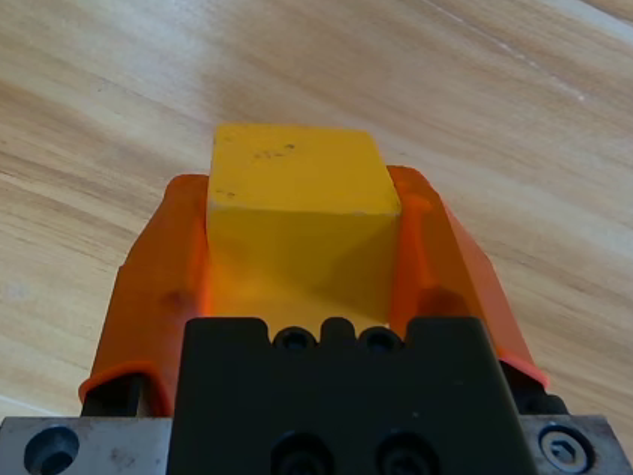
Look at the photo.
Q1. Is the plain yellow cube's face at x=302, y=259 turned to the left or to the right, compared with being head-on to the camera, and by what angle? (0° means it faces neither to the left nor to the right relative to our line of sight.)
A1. right by 4°

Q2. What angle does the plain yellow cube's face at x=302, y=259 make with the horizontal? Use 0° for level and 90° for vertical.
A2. 3°

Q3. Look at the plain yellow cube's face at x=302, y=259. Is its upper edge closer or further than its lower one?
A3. closer

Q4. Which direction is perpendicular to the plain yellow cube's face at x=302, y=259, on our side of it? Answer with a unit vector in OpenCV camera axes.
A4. (0.07, 0.59, -0.80)

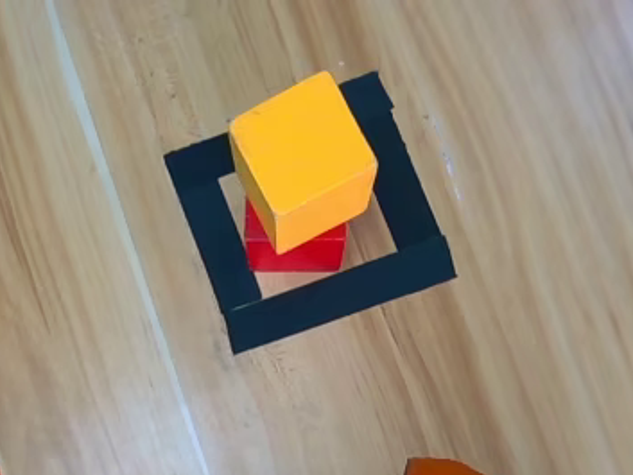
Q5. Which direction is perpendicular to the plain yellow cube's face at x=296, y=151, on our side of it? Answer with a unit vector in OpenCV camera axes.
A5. (0.00, -0.35, -0.93)

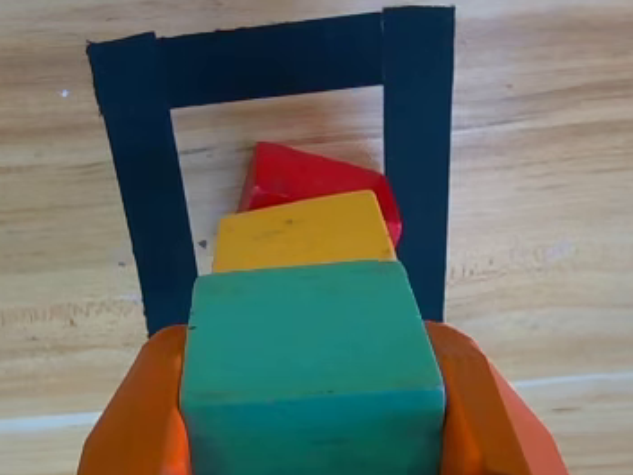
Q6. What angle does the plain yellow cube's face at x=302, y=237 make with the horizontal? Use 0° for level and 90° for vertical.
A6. 84°

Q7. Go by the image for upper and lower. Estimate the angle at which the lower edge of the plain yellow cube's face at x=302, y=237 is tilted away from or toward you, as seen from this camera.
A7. toward by 59°

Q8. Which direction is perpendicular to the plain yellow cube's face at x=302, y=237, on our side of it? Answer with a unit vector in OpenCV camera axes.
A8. (-0.17, -0.84, -0.51)

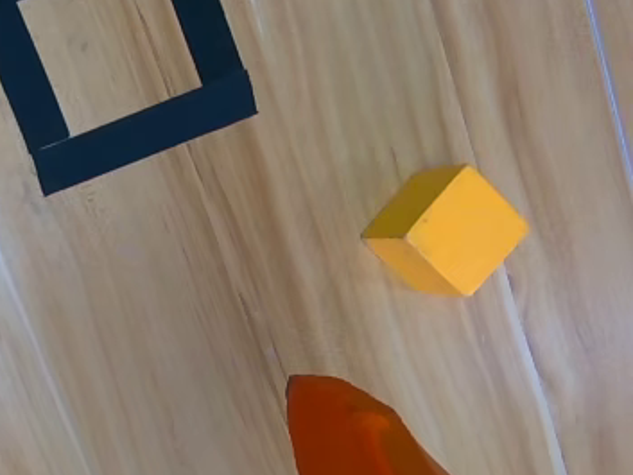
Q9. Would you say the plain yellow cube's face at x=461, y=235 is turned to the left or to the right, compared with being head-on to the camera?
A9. right

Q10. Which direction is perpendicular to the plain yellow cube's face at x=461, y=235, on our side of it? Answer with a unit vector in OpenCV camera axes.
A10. (0.35, 0.00, -0.94)

